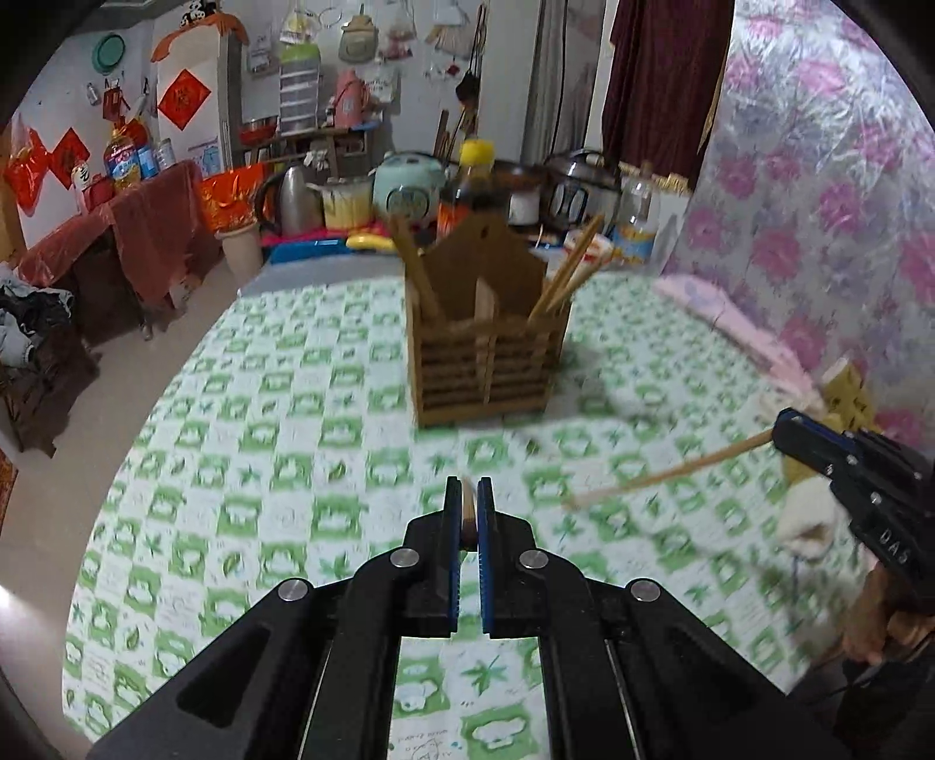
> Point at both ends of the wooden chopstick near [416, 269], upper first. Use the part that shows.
[392, 216] and [439, 323]
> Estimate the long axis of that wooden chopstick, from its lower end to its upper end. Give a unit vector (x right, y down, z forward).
x=-0.24, y=-0.57, z=-0.78
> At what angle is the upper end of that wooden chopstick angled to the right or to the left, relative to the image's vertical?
24° to the left
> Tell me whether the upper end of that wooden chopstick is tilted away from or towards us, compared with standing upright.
towards us
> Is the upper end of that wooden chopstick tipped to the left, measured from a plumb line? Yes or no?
yes
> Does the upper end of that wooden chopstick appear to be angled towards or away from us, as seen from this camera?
towards us
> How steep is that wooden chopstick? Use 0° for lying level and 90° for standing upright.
66°
